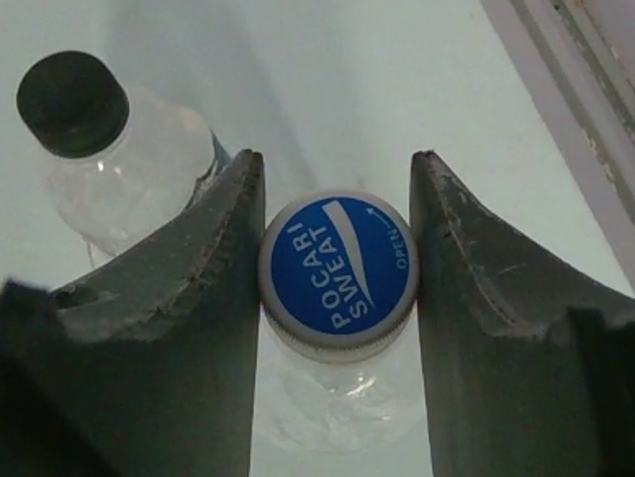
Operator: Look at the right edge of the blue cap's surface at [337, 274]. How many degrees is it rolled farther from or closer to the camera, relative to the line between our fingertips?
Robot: Farther by 2°
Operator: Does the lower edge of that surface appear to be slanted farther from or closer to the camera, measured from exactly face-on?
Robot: Closer
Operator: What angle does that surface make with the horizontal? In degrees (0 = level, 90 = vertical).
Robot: 4°
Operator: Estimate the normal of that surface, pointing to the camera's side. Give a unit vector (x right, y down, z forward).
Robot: [-0.02, -0.32, -0.95]
